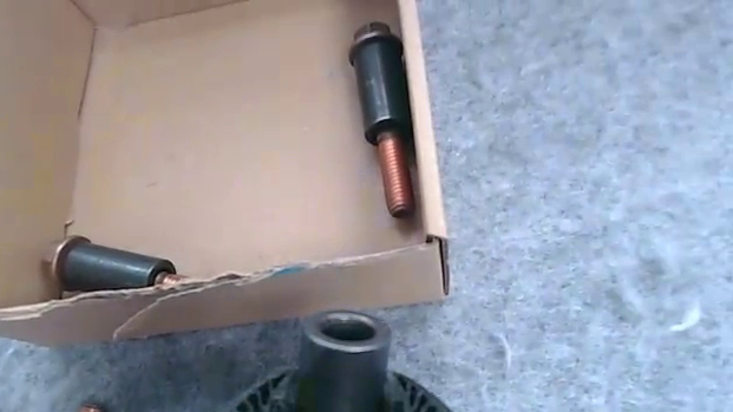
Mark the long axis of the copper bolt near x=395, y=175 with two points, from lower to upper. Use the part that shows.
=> x=403, y=217 and x=388, y=131
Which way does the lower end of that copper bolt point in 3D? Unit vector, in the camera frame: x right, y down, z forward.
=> (0.14, 0.89, -0.42)
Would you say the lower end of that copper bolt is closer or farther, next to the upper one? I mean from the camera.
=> Closer.
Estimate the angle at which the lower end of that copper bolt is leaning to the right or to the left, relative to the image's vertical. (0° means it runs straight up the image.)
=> Right by 10 degrees.
